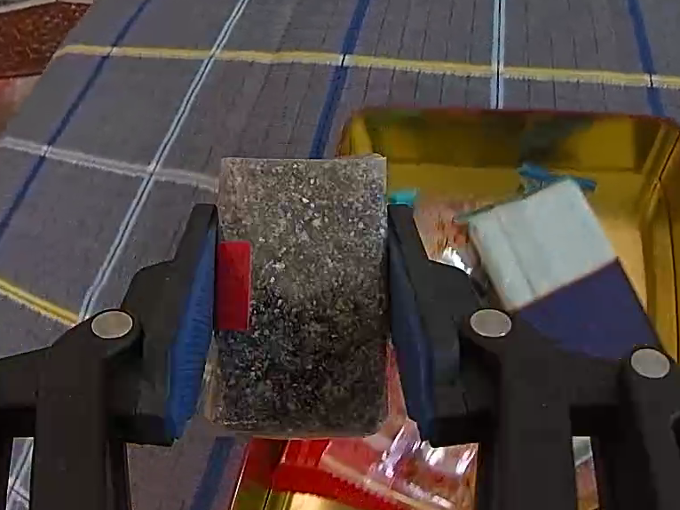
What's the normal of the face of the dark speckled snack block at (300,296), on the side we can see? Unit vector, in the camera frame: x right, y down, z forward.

[0.00, -0.04, -1.00]

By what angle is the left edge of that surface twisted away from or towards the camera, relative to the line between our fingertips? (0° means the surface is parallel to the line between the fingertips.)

Away from the camera by 5 degrees.

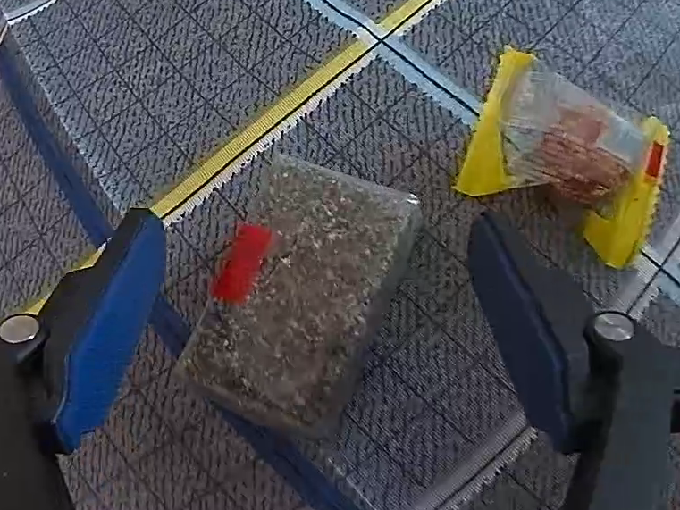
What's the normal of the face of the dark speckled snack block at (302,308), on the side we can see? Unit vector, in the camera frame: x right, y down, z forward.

[-0.10, -0.21, -0.97]

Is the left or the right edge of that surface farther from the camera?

The left edge.

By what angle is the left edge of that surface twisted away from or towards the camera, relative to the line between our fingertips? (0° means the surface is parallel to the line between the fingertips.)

Away from the camera by 8 degrees.

